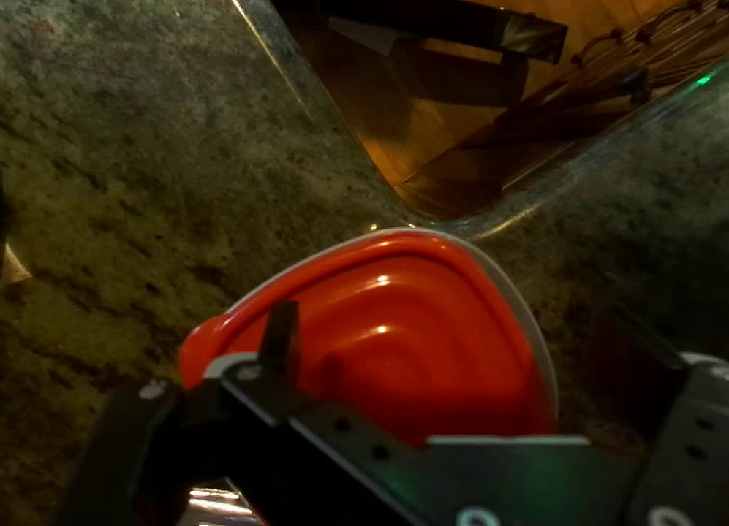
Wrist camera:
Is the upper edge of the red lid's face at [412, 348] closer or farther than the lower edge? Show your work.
Normal (right, down, forward): (0.00, 0.16, -0.99)
Result: closer
